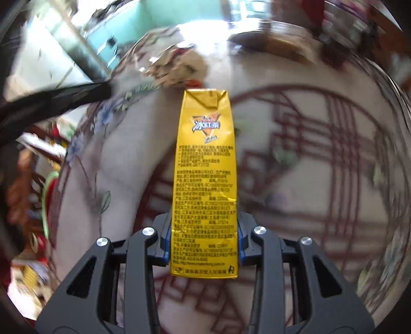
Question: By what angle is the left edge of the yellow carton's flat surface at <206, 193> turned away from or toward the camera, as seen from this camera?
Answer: away by 1 degree

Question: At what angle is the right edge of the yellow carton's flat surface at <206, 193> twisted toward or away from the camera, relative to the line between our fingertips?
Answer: toward by 2 degrees

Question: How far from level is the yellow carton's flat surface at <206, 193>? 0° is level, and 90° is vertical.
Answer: 10 degrees

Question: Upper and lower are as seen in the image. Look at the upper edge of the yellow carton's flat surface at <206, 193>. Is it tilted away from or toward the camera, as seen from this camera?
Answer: away

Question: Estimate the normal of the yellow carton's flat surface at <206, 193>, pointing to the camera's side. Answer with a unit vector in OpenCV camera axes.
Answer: x=-0.02, y=-0.30, z=-0.95

